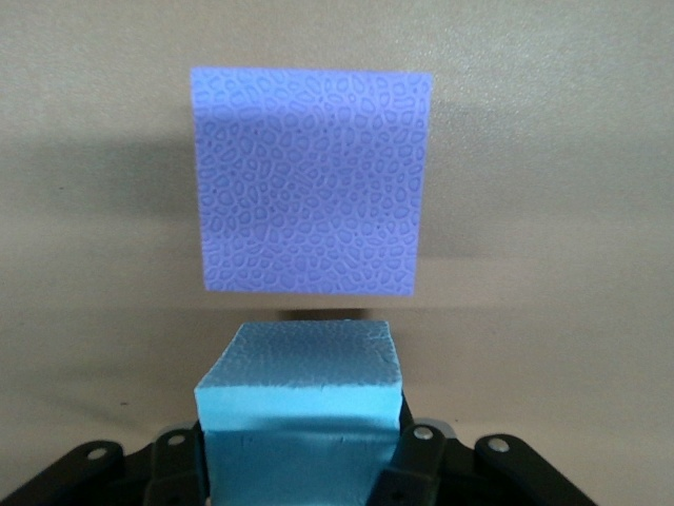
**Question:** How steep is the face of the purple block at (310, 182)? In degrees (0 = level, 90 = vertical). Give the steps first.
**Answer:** Normal (right, down, forward): x=0.00, y=0.30, z=-0.95
Up: x=-0.01, y=0.29, z=-0.96
Result: 1 degree

